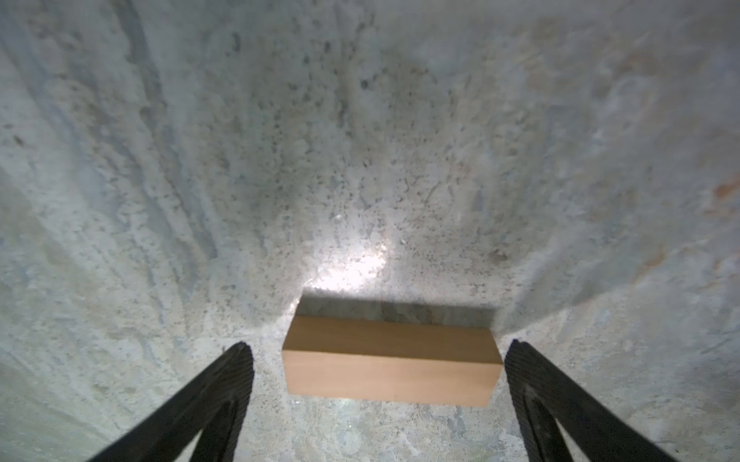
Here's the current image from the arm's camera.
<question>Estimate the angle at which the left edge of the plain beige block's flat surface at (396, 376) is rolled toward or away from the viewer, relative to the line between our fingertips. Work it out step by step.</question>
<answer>Normal (right, down, forward): (-0.04, 0.42, -0.91)
Line between the fingertips: (1.00, 0.01, -0.03)
Result: Away by 1 degree.</answer>
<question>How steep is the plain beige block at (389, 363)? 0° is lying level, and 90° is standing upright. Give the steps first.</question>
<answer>Ends: right (503, 371); left (281, 354)
Axis, left to right (right, down, forward): (1.00, 0.08, -0.01)
Up: (-0.01, 0.45, -0.89)
Result: 2 degrees.</answer>
